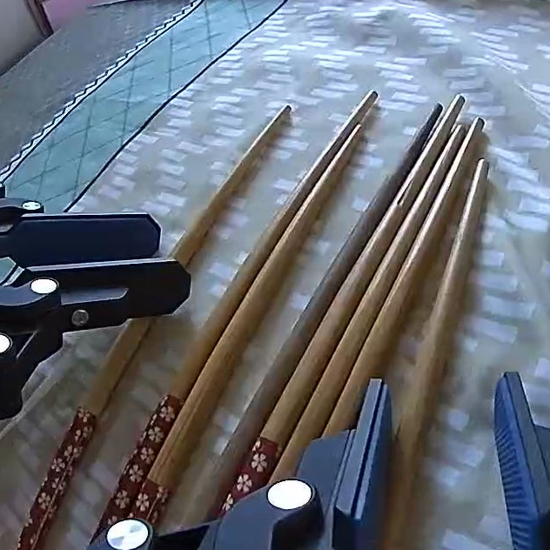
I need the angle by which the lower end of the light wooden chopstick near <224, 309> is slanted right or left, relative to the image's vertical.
Left by 31°.
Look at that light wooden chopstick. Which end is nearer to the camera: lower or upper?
Lower.
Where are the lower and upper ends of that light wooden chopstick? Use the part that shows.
<101, 538> and <373, 91>
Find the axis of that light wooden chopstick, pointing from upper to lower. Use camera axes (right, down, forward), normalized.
x=-0.48, y=0.77, z=-0.43
